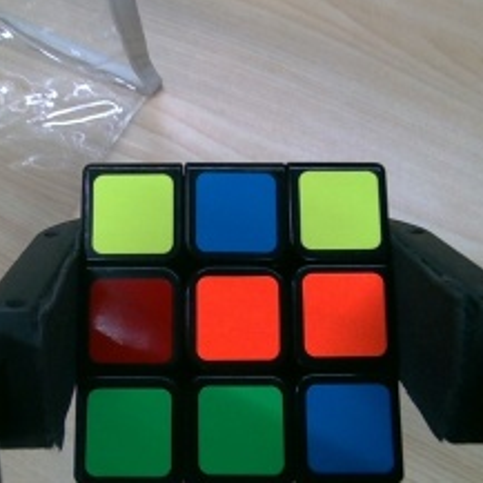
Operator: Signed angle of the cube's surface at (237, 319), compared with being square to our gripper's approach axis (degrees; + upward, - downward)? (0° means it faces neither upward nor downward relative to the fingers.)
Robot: 29
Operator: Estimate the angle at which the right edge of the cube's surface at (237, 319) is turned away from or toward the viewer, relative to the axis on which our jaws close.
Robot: 1° toward the viewer.
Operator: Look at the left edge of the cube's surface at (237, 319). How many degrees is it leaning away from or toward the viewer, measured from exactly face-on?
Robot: 5° toward the viewer.
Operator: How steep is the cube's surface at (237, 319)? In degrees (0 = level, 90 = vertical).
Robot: 6°.
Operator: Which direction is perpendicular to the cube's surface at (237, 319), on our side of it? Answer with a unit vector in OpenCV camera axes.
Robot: [0.10, -0.14, -0.98]
